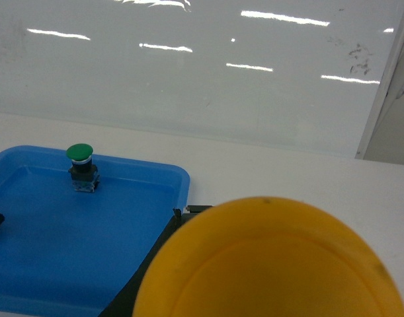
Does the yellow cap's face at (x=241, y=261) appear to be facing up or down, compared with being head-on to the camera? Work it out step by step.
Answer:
Normal (right, down, forward): x=-0.10, y=-0.67, z=-0.73
Result: up
